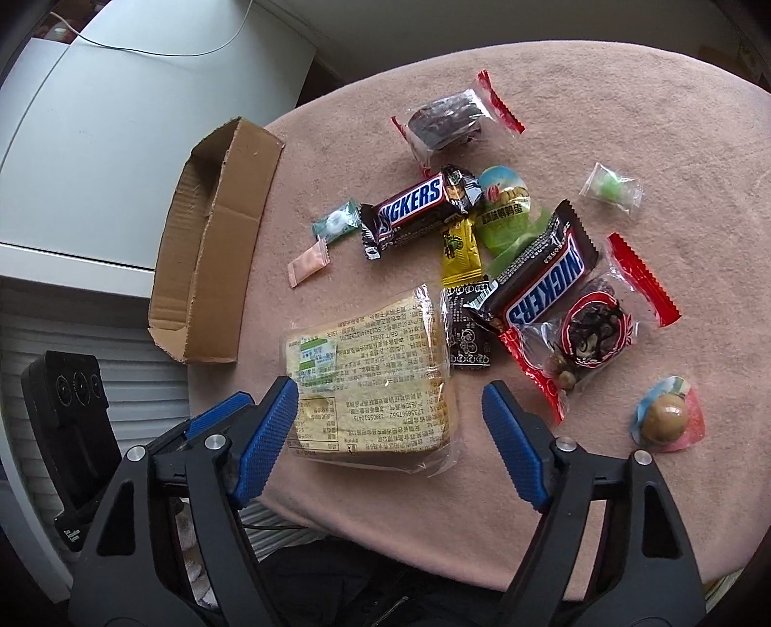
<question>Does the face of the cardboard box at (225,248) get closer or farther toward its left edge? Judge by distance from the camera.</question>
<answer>closer</answer>
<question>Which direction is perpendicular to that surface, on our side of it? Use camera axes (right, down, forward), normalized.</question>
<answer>(0.89, 0.16, -0.44)</answer>
